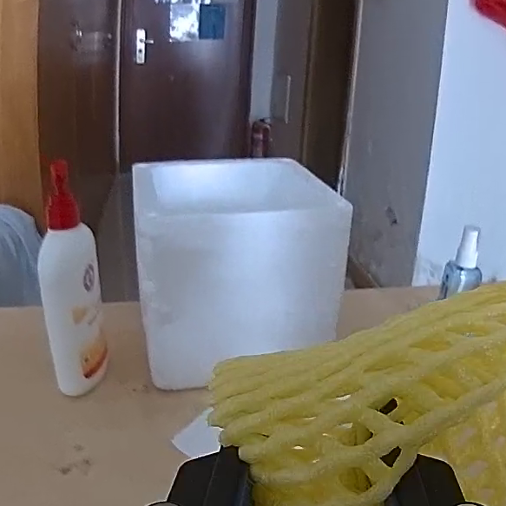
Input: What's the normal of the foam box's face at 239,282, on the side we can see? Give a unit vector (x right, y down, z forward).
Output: x=0.23, y=0.39, z=-0.89
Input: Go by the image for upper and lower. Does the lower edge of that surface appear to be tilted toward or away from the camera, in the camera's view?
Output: Away from the camera
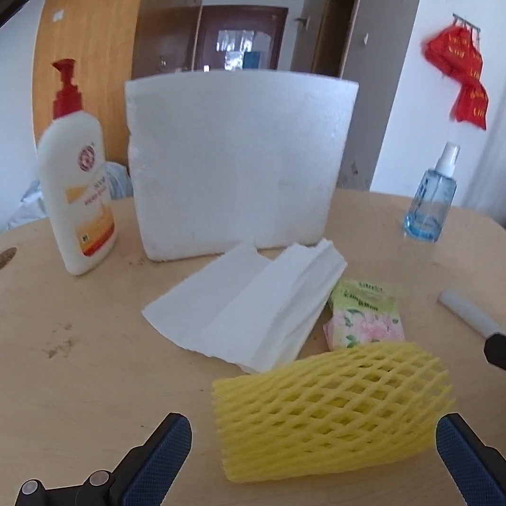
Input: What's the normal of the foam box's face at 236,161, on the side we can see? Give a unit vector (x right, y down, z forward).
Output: x=0.19, y=0.57, z=-0.80
